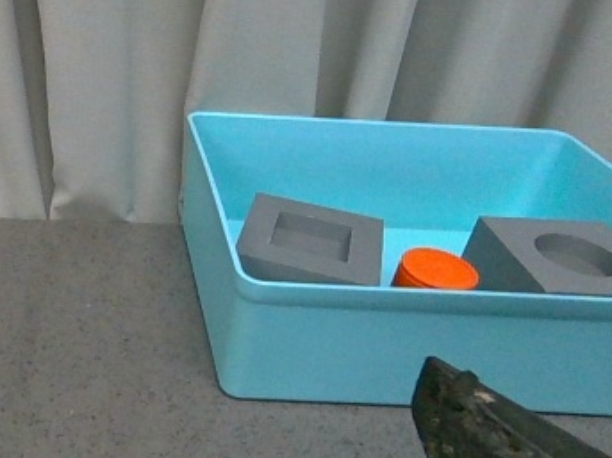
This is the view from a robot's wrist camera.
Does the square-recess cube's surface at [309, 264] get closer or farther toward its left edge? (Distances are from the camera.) Closer.
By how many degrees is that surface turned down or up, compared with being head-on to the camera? Up by 58°.
